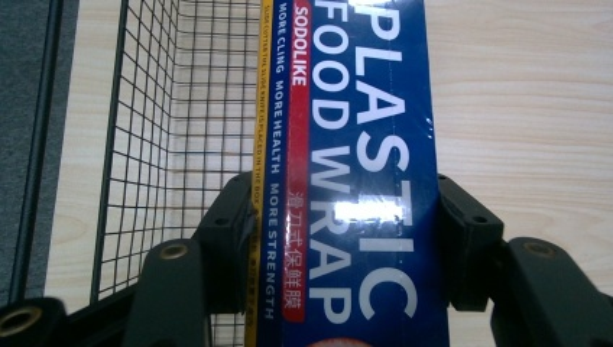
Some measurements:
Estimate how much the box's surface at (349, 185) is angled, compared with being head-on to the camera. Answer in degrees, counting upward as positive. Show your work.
Normal (right, down, forward): x=0.10, y=-0.24, z=-0.96
Result: 12
